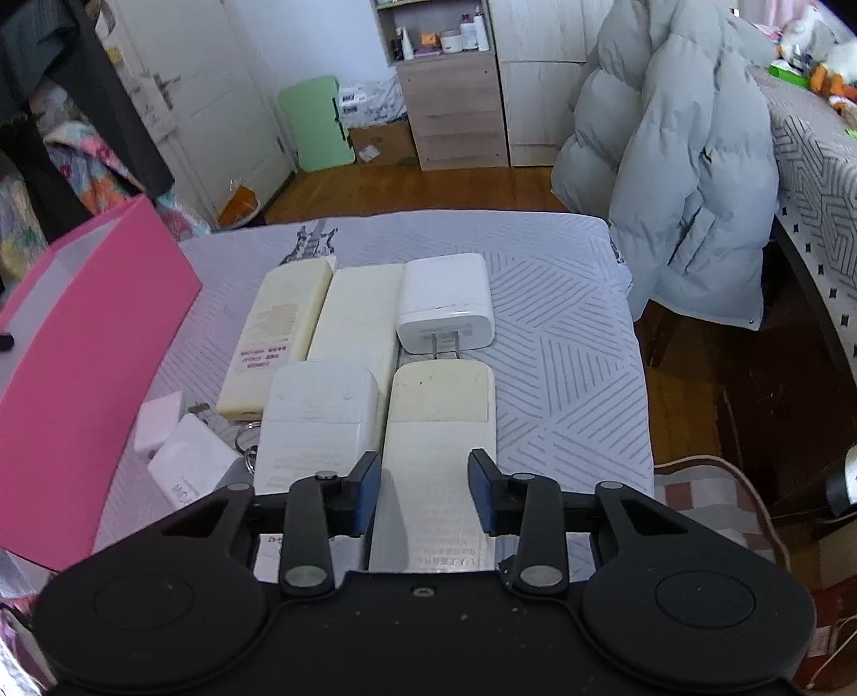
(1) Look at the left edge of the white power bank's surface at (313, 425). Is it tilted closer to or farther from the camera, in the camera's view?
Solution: Farther from the camera.
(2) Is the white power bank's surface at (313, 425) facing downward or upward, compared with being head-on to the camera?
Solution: Upward.
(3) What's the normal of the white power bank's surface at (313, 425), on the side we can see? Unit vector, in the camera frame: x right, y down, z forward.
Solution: (-0.12, -0.48, -0.87)
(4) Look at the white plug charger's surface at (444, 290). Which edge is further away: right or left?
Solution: The left edge.
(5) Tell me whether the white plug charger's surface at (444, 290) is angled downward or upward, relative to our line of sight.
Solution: Upward.
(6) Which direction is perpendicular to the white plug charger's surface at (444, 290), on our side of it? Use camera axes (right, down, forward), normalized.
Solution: (-0.19, -0.60, -0.77)
